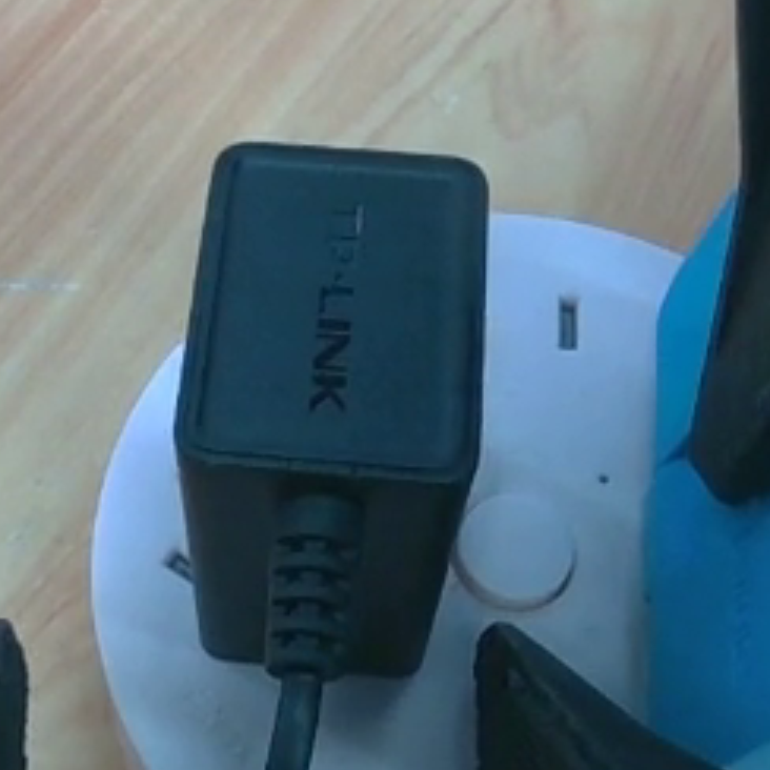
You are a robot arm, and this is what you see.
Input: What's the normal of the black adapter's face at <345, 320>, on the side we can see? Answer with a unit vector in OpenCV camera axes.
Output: (0.06, -0.50, -0.86)
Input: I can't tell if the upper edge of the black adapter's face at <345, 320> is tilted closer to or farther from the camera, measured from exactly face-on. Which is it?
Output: Farther.
